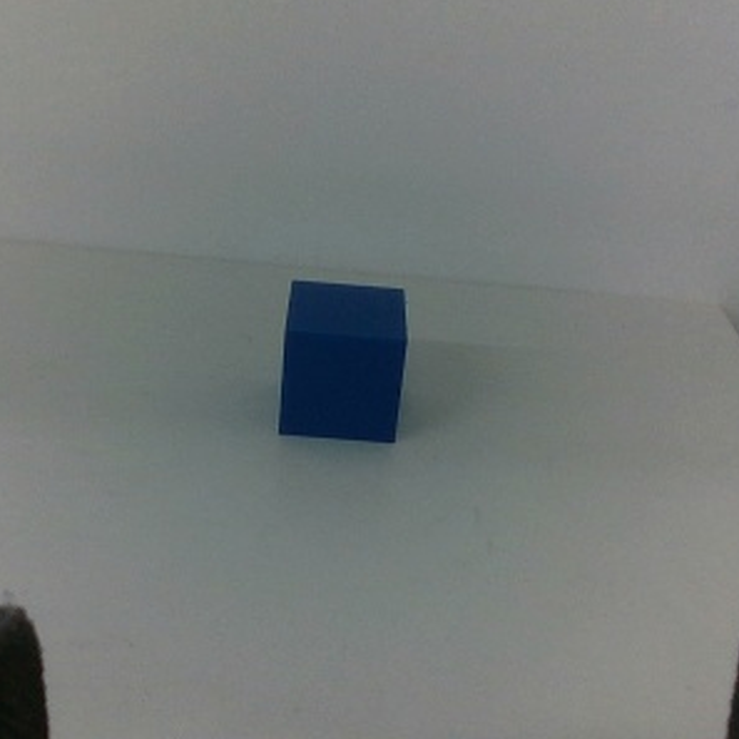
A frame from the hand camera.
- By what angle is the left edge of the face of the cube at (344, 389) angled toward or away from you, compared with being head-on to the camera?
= toward me by 7 degrees
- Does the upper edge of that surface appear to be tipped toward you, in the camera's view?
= yes
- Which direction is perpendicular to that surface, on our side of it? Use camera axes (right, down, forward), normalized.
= [0.11, 0.56, -0.82]
